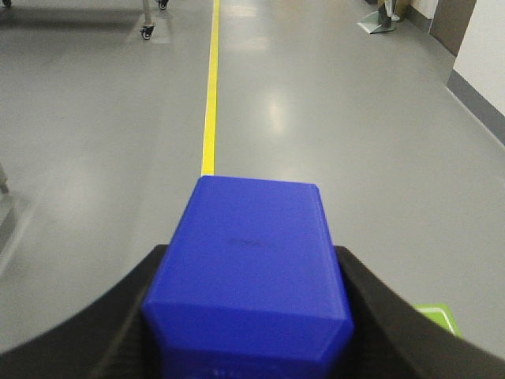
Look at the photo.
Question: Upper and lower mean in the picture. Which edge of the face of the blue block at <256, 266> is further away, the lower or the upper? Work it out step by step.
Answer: Normal (right, down, forward): x=0.05, y=-0.90, z=-0.44
Result: the upper edge

